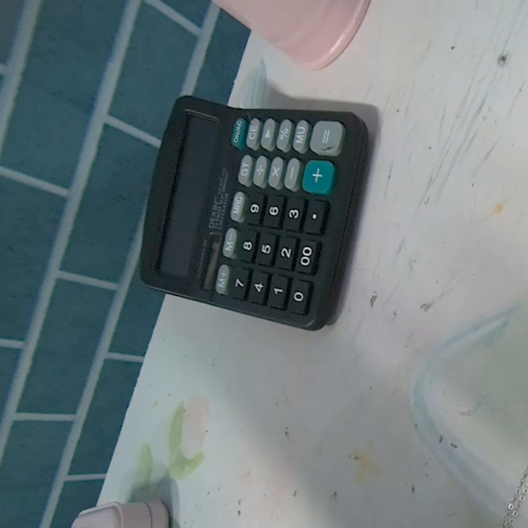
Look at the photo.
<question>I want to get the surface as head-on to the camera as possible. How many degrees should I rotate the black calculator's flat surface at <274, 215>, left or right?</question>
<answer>turn it 55 deg right</answer>
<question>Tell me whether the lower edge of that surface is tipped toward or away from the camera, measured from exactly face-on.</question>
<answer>toward</answer>
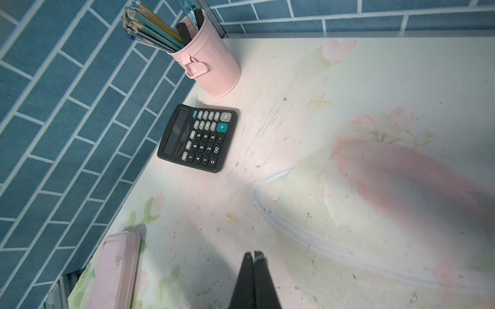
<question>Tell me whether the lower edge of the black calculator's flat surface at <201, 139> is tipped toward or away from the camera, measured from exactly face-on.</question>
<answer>toward</answer>
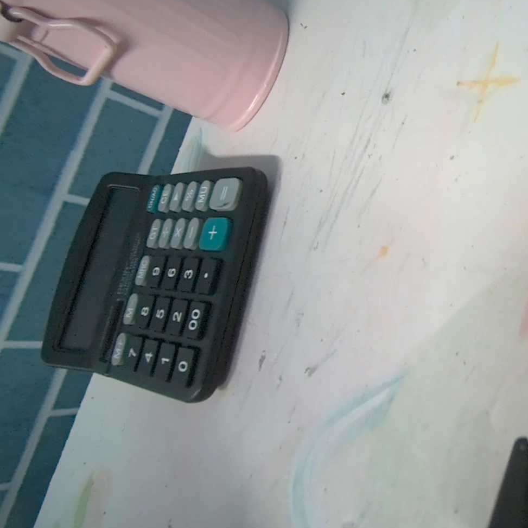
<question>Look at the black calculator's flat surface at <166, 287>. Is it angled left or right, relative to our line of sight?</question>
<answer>left</answer>
